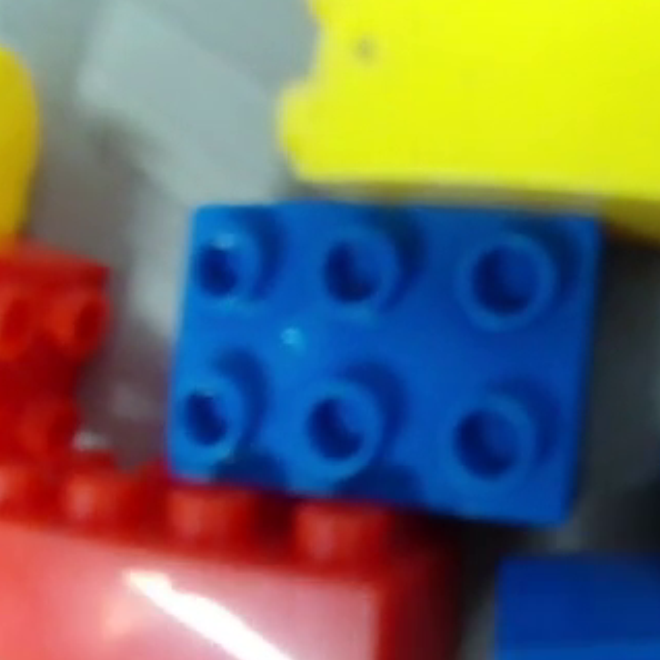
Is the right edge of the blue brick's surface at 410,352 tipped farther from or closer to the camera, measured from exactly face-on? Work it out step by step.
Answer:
Normal (right, down, forward): (-0.39, -0.05, -0.92)
Result: Closer to the camera
